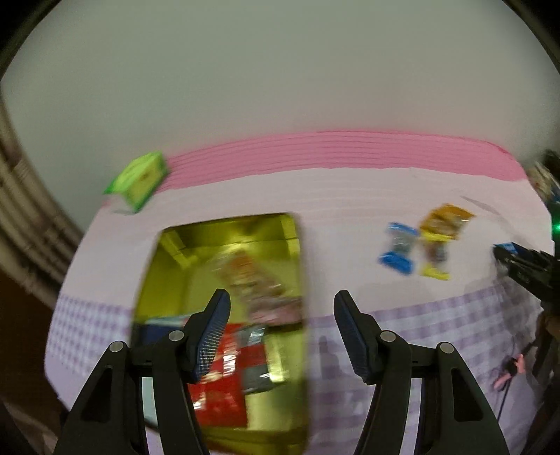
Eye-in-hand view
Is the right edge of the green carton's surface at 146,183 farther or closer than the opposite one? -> Farther.
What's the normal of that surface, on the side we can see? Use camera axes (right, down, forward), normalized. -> [0.94, 0.11, -0.31]
